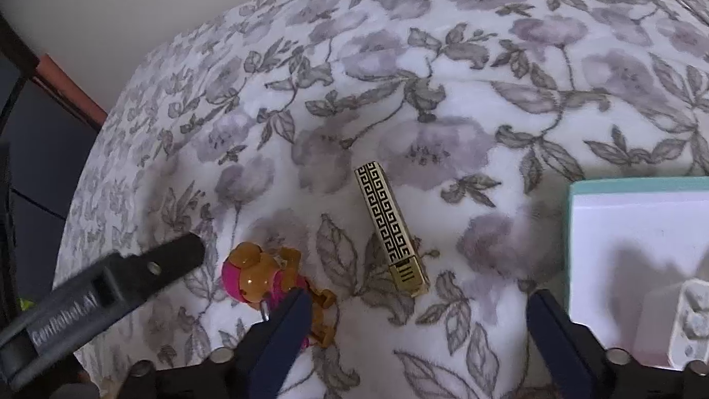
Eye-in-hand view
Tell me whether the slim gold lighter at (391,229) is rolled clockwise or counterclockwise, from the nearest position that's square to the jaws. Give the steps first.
Ends: upper (365,163); lower (418,295)
Axis, lower to upper (right, down, forward): [-0.29, -0.83, 0.48]
Fingers: [0.19, -0.24, 0.95]
Result: counterclockwise
